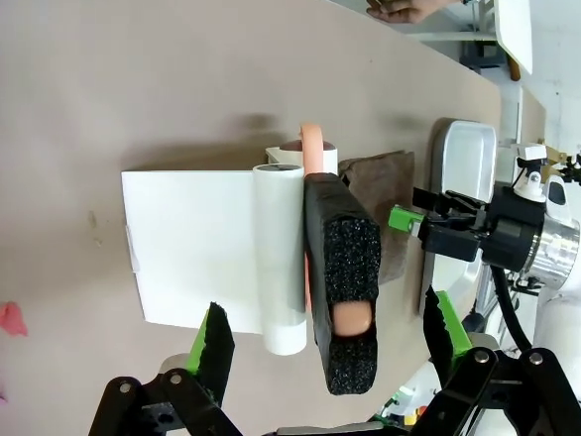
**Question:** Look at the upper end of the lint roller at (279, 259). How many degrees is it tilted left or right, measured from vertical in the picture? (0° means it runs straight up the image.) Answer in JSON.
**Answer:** {"direction": "left", "degrees": 2}

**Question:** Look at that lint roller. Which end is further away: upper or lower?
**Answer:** lower

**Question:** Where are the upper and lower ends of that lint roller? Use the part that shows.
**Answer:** (276, 164) and (284, 355)

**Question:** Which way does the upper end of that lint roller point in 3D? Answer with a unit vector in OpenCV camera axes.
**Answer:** [-0.02, -0.96, -0.28]

